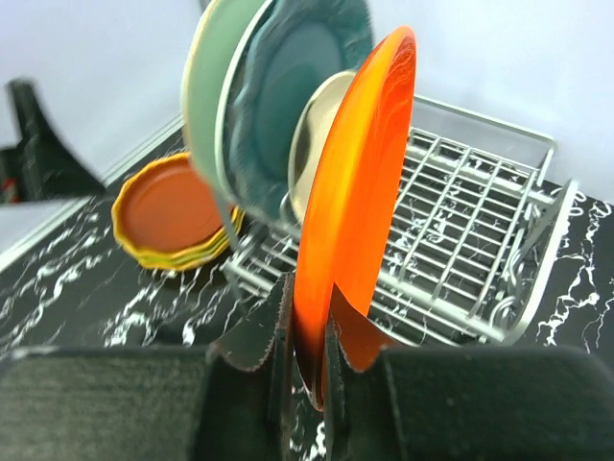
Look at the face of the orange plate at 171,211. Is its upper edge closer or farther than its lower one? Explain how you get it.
Normal (right, down, forward): [-0.05, -0.56, -0.83]
Result: Farther.
